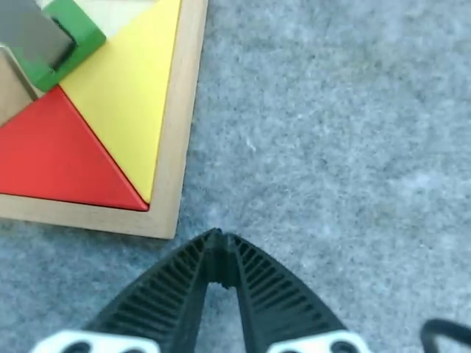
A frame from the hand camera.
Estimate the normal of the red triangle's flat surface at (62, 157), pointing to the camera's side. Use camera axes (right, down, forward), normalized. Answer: [-0.11, -0.13, -0.99]
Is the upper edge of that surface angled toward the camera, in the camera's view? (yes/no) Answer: No.
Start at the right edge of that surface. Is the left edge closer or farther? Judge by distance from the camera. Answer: Farther.
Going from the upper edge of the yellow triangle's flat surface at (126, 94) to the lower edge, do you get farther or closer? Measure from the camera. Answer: Closer.
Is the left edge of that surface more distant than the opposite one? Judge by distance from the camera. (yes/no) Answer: Yes.
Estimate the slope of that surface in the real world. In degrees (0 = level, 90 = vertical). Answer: 1°.
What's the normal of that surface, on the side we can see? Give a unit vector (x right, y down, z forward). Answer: [-0.09, -0.13, -0.99]
